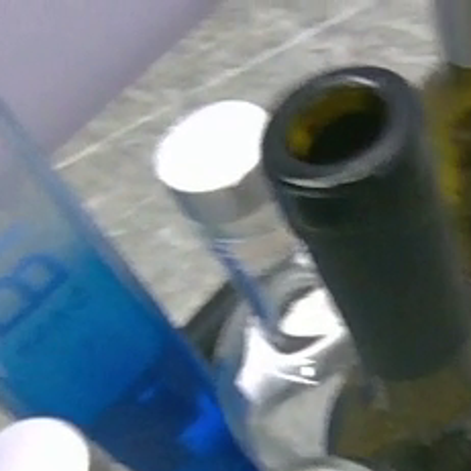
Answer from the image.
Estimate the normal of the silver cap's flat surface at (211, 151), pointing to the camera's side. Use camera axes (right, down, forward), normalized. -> (-0.42, -0.62, -0.67)
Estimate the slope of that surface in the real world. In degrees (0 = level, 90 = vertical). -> 3 deg.
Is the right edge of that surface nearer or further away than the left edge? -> Nearer.
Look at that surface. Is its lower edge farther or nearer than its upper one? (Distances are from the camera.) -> Nearer.
